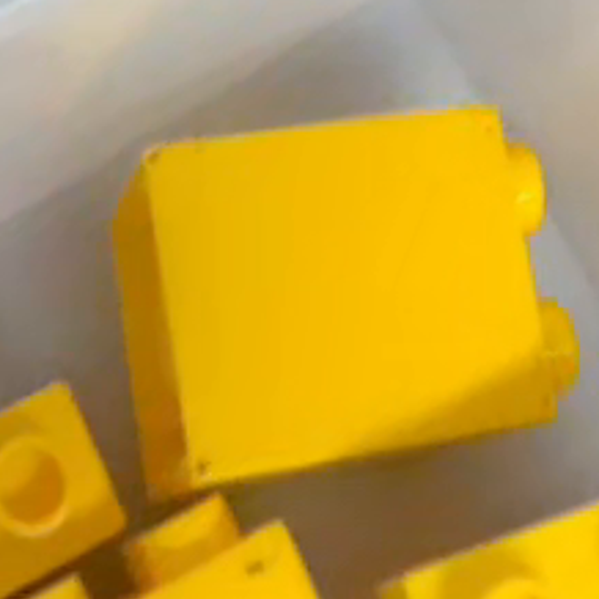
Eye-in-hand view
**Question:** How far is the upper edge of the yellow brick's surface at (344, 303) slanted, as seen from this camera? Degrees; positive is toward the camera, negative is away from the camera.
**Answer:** -9

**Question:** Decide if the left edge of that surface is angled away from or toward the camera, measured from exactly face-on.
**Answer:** Toward.

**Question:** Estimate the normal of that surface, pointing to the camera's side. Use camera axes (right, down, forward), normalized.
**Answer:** (0.20, -0.15, -0.97)

